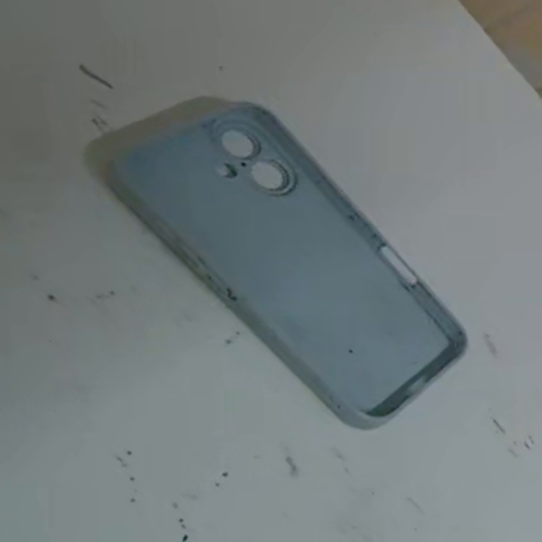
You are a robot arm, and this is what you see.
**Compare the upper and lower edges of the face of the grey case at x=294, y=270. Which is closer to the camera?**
Lower

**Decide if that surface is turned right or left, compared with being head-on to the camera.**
Right

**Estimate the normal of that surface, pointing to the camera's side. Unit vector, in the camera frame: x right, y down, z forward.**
[0.45, -0.46, -0.77]

